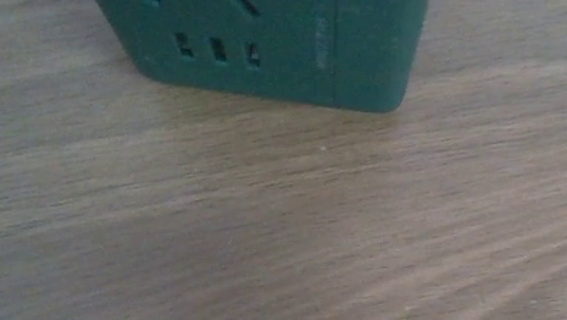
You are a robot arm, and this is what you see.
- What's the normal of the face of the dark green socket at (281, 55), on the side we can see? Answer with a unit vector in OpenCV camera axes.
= [-0.14, 0.93, -0.35]
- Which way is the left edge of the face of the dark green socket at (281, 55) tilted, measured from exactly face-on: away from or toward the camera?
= Away.
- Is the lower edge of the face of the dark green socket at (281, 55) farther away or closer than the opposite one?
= Farther away.
